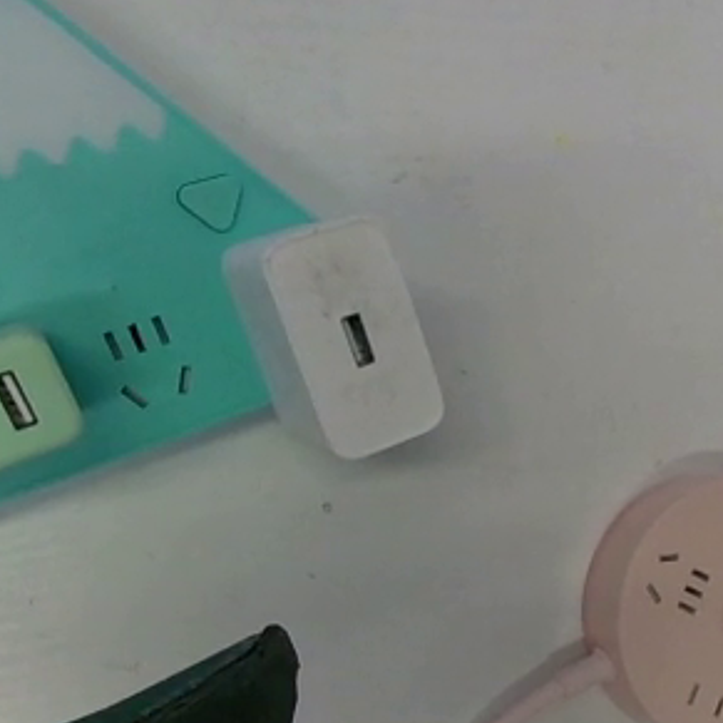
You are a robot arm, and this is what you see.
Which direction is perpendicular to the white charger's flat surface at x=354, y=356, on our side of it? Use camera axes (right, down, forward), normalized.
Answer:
x=0.29, y=0.02, z=-0.96
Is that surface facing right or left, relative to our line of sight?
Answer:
Right.
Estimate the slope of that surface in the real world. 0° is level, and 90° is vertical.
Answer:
9°.
